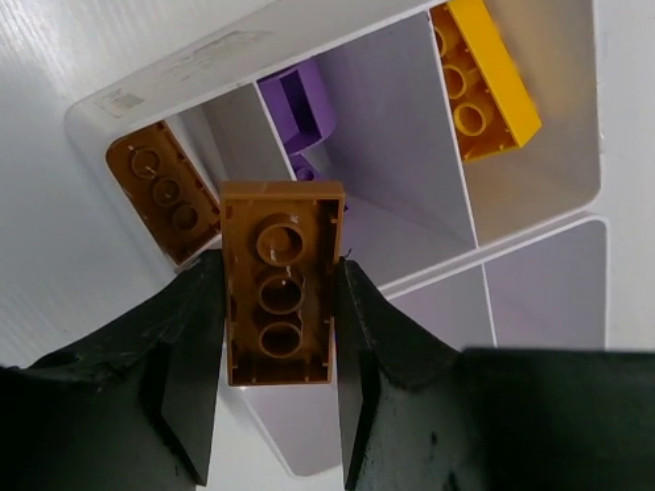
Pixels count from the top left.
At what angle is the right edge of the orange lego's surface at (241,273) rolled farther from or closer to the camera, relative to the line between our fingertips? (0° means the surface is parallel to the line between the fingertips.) farther from the camera by 6°
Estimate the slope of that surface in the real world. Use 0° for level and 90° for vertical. 27°
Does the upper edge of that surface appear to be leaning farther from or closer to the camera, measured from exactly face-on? closer to the camera
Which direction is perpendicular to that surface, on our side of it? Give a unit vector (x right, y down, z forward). (0.15, 0.46, -0.88)
